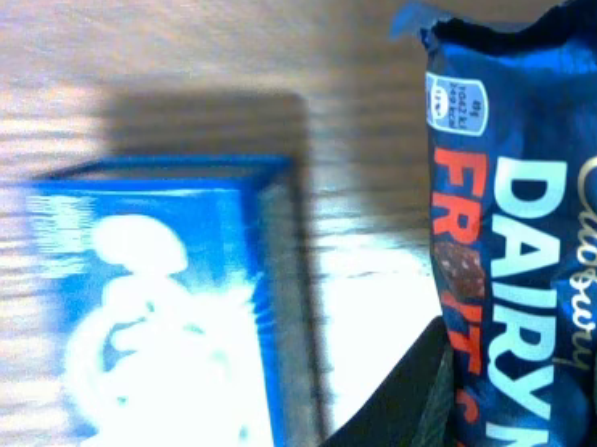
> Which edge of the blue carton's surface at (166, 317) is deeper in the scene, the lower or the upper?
Lower
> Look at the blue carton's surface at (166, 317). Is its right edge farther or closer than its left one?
Closer
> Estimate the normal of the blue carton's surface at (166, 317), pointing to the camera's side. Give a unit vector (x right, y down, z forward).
x=-0.33, y=0.35, z=-0.88
